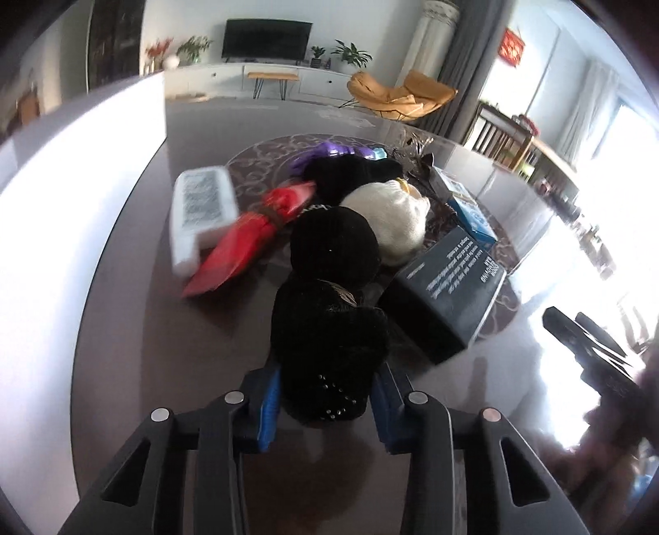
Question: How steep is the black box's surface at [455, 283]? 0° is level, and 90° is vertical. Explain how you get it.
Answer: Normal (right, down, forward): (0.22, -0.62, -0.75)
Up: (0.23, -0.63, -0.74)
Result: 1°

